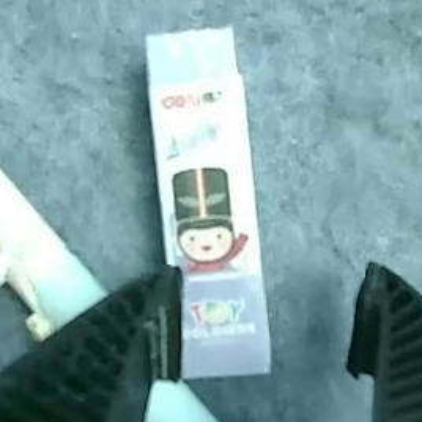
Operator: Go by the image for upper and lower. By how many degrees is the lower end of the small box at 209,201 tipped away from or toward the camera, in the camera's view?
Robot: 4 deg away.
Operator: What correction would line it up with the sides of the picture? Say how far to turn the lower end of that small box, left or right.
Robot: Turn it 8 deg left.
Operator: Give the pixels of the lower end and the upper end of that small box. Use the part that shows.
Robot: 235,377 and 183,31
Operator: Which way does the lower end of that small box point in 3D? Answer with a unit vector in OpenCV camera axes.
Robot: [0.15, 0.99, 0.08]
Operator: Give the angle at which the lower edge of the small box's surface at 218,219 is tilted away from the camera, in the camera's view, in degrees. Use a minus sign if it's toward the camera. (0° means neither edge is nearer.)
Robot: 6
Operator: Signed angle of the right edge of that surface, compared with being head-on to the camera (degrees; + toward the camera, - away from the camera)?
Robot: 3
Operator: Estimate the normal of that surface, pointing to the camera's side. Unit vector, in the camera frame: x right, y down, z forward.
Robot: [-0.06, 0.09, -0.99]
